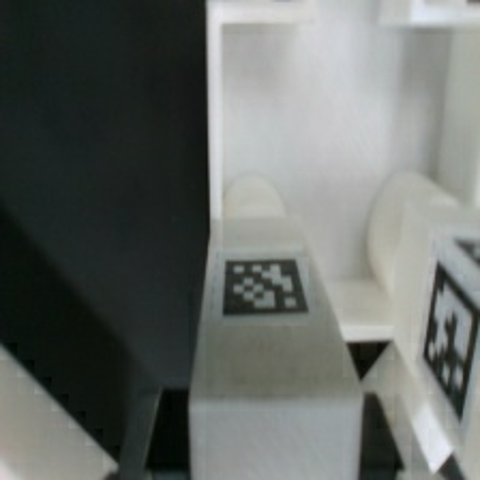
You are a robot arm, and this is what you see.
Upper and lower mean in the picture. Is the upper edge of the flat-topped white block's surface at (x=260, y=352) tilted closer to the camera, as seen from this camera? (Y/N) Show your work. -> Normal (right, down, forward): x=-0.01, y=-0.92, z=-0.40
Result: N
